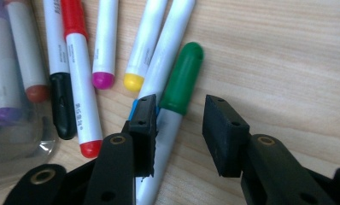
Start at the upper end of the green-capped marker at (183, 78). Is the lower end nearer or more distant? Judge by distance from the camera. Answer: nearer
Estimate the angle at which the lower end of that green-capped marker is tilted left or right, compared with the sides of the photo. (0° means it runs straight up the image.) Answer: 21° left
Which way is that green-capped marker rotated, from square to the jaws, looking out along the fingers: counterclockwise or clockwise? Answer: clockwise
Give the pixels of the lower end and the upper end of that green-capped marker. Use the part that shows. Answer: (170, 111) and (196, 42)
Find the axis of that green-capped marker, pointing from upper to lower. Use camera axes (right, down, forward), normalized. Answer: [-0.35, 0.92, -0.16]
